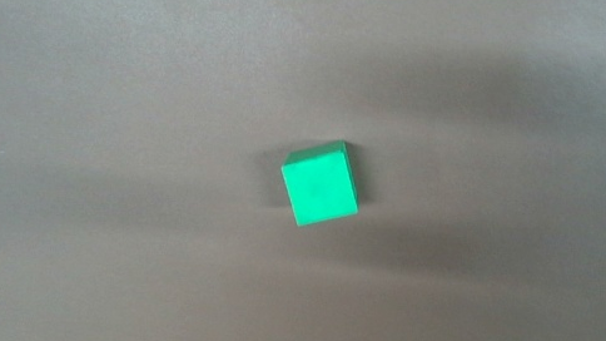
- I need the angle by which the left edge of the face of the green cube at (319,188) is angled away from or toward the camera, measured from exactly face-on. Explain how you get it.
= Normal (right, down, forward): [-0.07, 0.23, -0.97]
Result: 2° away from the camera
